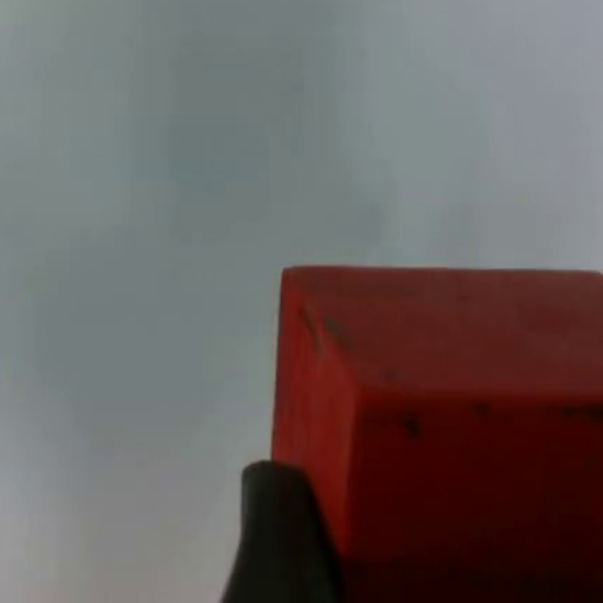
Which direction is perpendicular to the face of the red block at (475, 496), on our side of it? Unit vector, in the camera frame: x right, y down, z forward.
x=0.13, y=0.26, z=-0.96

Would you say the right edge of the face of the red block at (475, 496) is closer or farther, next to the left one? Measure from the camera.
farther

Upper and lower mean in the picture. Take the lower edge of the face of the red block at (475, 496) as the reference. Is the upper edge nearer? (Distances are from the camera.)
yes

